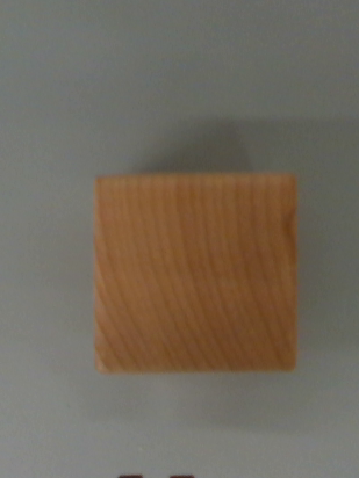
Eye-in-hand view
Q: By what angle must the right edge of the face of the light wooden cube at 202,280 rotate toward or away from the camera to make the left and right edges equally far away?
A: Turn it 5° toward the camera.
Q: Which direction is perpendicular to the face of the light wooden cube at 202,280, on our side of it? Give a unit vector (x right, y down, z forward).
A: (0.05, -0.02, -1.00)
